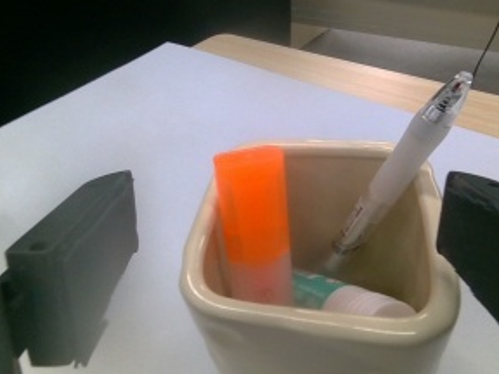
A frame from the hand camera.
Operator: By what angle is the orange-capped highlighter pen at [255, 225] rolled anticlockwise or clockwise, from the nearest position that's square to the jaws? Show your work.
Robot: Ends: upper [247, 147]; lower [263, 307]
Axis, lower to upper (right, down, forward): (-0.10, -0.94, -0.32)
Fingers: (0.00, -0.36, 0.93)
Result: 6° anticlockwise.
